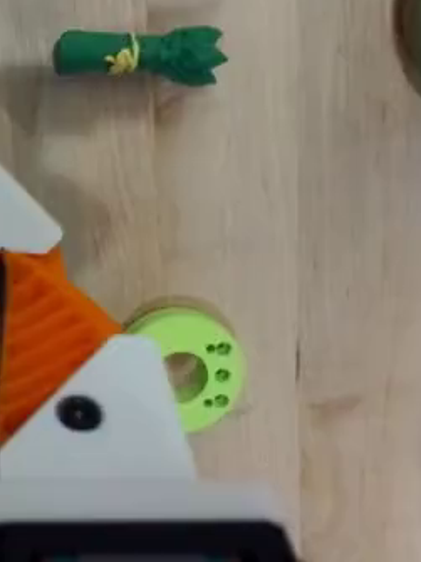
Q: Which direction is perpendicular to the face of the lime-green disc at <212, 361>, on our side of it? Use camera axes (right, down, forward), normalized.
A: x=0.35, y=0.28, z=-0.89
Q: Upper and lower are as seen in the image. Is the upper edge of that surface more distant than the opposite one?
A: No.
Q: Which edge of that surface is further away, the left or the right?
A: Right.
